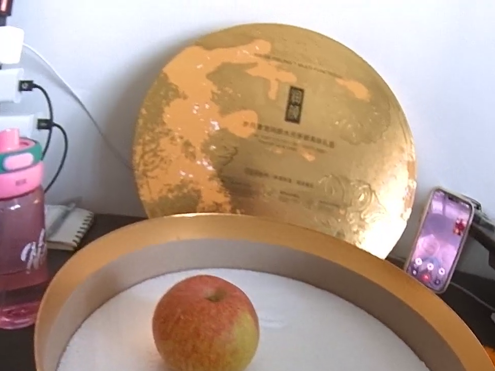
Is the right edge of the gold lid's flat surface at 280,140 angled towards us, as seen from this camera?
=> No
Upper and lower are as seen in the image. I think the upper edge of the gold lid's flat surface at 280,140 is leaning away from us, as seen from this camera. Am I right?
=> Yes
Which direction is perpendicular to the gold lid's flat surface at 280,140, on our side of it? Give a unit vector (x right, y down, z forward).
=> [0.13, -0.07, -0.99]
